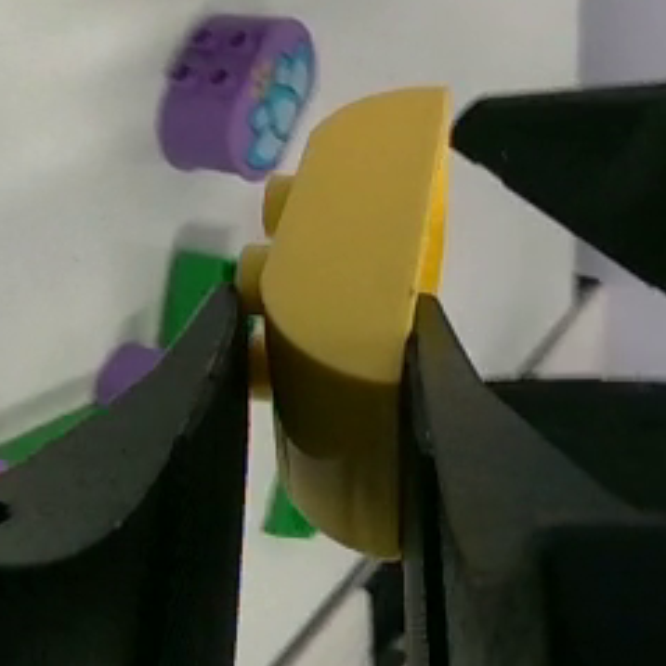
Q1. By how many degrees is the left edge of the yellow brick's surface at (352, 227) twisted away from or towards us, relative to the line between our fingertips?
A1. away by 3°

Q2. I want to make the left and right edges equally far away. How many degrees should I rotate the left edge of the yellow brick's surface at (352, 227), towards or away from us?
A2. turn it towards us by 6°

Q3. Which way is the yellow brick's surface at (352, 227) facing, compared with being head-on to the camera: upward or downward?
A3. up

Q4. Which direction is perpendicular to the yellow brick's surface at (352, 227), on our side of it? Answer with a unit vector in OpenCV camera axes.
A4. (-0.07, -0.72, -0.69)

